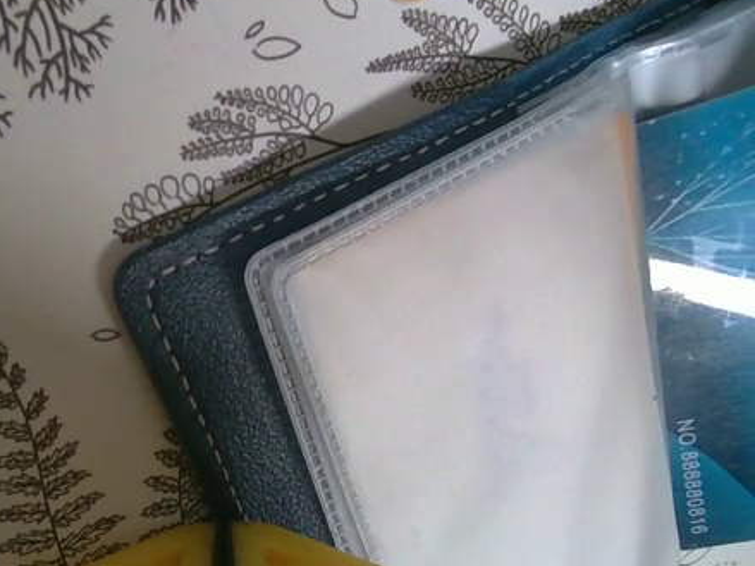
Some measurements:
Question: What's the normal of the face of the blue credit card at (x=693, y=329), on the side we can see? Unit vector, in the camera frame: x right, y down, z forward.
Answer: x=0.45, y=0.29, z=-0.84

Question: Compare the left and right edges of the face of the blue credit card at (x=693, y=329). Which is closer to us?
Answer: Left

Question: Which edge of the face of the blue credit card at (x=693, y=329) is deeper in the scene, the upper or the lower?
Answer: Lower

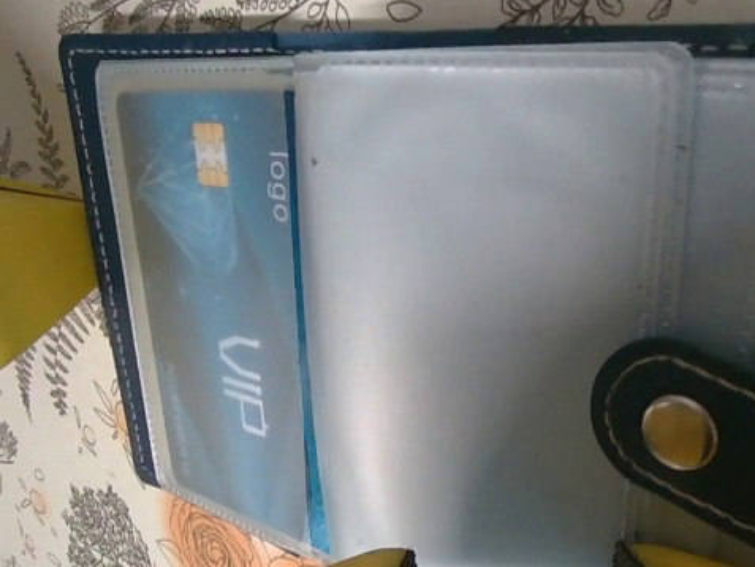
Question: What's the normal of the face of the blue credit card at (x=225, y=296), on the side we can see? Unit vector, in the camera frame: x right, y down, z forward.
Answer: x=-0.66, y=0.19, z=-0.73

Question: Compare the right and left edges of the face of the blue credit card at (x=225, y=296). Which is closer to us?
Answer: Right

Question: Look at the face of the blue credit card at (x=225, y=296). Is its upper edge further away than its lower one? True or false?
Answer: False

